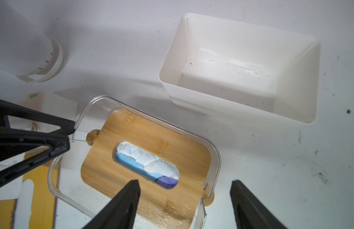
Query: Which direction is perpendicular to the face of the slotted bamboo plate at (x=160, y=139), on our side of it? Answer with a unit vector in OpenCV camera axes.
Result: [-0.12, -0.29, -0.95]
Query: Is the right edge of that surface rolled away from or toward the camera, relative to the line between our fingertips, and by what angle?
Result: toward the camera by 4 deg
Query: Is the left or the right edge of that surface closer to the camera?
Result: the right edge
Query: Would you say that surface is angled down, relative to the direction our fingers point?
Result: no
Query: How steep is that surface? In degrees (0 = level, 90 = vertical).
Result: 1 deg
